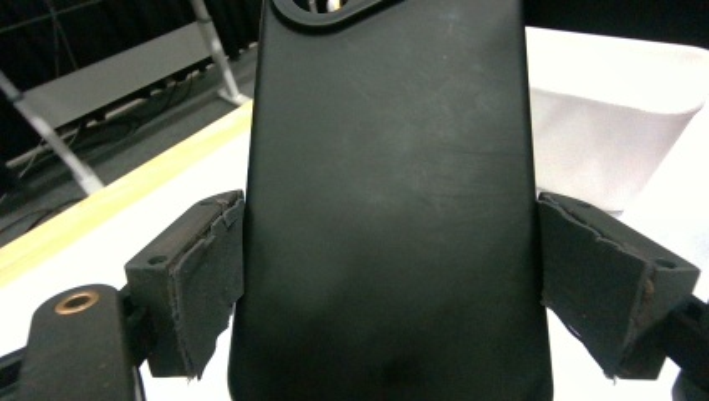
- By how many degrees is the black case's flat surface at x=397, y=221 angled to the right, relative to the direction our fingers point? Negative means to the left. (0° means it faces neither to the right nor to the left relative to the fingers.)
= -5
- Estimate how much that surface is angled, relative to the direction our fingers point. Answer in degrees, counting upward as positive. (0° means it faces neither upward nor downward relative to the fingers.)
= 27
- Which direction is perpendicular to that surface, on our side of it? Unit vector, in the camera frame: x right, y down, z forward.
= x=-0.08, y=-0.17, z=-0.98
